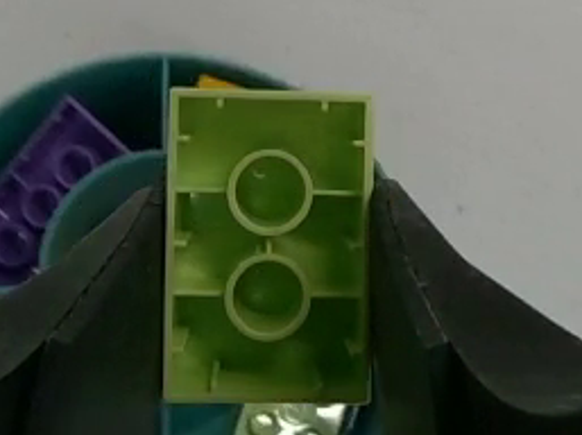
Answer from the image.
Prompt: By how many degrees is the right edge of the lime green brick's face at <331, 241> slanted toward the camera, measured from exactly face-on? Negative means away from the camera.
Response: -4

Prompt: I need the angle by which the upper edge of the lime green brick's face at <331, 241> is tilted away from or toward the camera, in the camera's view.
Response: 4° toward the camera

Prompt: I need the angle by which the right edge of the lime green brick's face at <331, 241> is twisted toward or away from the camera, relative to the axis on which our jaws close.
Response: 3° away from the camera

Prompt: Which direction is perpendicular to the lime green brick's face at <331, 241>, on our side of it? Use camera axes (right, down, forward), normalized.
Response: x=0.03, y=0.05, z=-1.00

